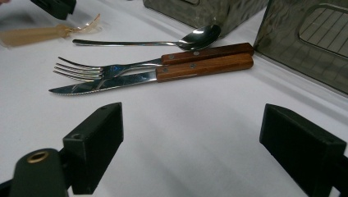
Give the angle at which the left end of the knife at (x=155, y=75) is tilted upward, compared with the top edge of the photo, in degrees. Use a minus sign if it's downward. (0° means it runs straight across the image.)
-10

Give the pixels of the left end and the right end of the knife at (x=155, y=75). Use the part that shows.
(x=50, y=93) and (x=252, y=59)

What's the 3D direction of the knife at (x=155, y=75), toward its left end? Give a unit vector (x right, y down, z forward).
x=-0.99, y=0.17, z=-0.01

